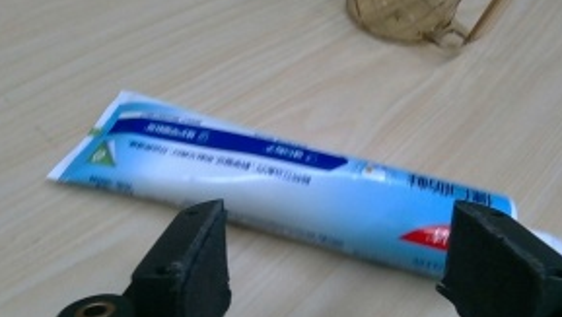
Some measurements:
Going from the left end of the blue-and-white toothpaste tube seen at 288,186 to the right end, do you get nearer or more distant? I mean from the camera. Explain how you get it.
Ends: right 504,251; left 63,120
Axis, left to right (right, down, forward): [0.93, 0.26, -0.26]
Result: nearer
